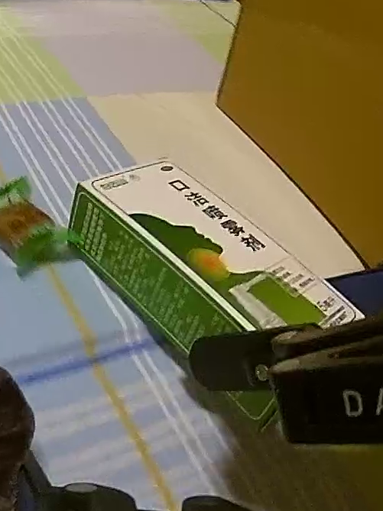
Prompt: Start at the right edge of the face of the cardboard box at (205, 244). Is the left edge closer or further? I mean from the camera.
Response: Closer.

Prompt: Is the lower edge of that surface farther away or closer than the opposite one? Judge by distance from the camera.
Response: Closer.

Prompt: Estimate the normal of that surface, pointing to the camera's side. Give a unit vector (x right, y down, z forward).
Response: (0.25, -0.75, -0.61)

